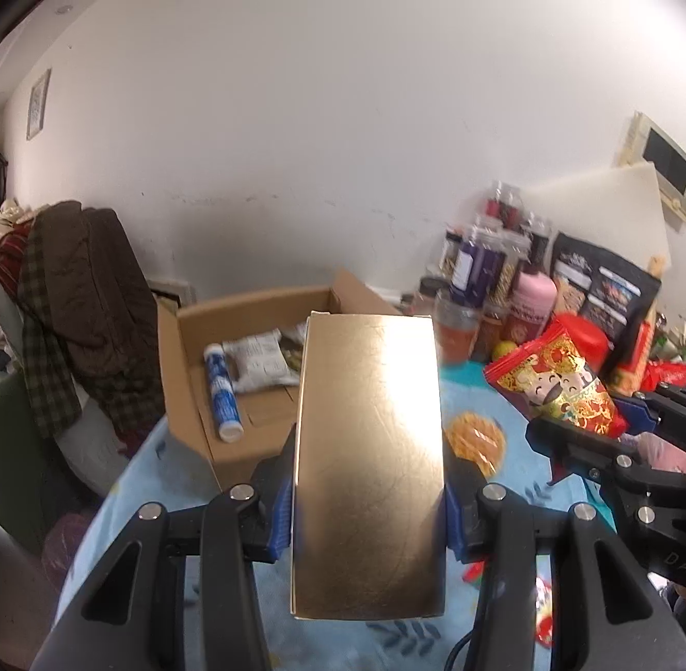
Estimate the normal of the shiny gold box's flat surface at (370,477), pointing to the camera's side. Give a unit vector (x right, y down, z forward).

(-0.03, -0.49, -0.87)

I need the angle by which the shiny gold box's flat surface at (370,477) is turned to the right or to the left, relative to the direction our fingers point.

right by 1 degree

